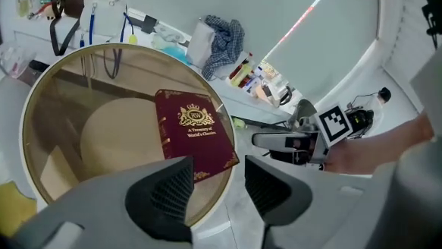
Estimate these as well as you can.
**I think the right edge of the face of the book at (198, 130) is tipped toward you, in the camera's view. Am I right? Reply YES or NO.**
NO

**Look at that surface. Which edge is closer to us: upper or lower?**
the lower edge

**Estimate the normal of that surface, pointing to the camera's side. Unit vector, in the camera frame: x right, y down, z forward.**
(0.54, -0.51, -0.67)

